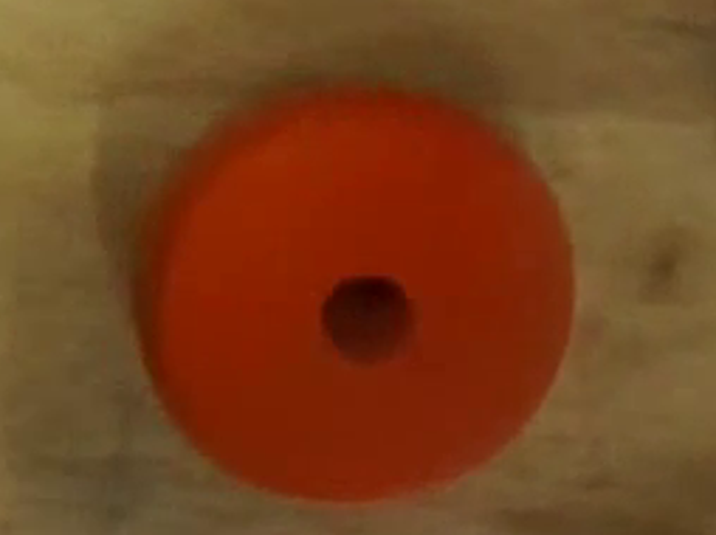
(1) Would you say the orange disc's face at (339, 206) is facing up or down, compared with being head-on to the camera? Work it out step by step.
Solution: Normal (right, down, forward): [0.20, 0.32, -0.92]
Result: Down
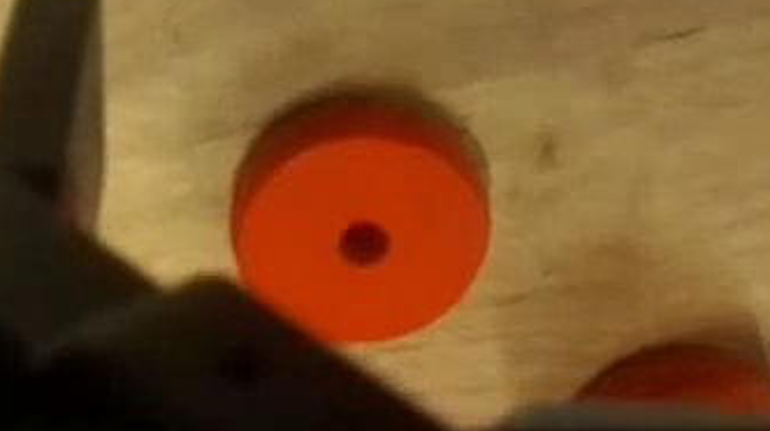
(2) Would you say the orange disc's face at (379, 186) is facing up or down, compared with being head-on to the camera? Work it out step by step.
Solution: Normal (right, down, forward): [0.12, 0.57, -0.82]
Result: Down
